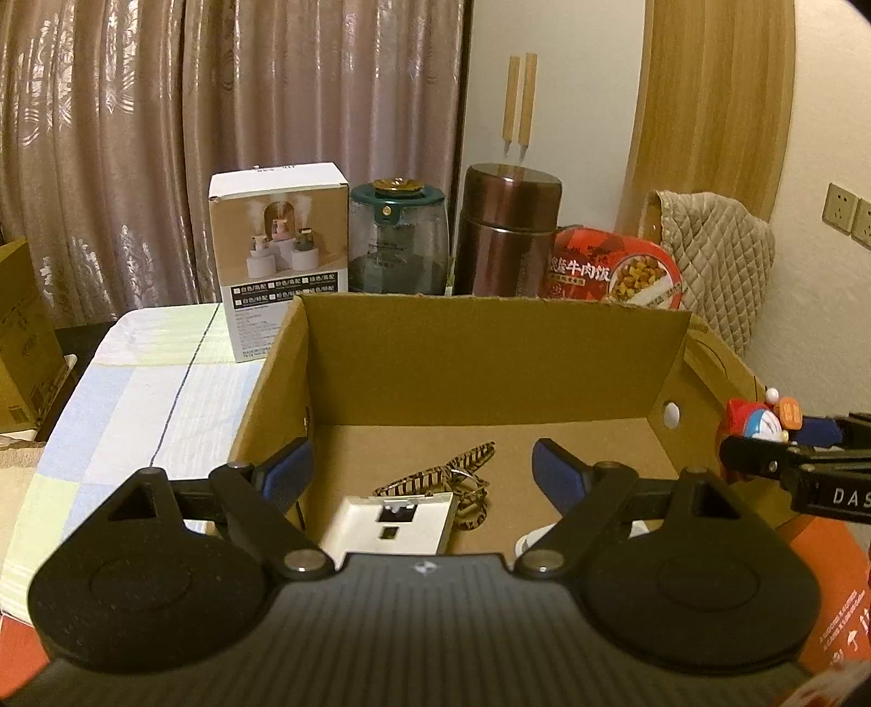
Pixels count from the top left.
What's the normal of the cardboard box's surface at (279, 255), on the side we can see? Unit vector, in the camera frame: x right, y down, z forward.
x=0.41, y=0.56, z=-0.72

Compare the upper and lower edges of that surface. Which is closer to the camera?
upper

